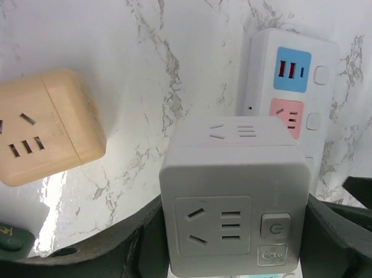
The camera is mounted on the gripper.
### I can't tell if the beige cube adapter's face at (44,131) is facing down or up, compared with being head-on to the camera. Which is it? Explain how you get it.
Normal (right, down, forward): (0.24, 0.17, -0.96)
Result: down

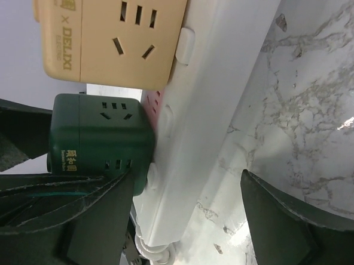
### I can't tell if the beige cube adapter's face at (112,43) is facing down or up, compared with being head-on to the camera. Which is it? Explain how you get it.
Normal (right, down, forward): (0.23, 0.54, -0.81)
Result: down

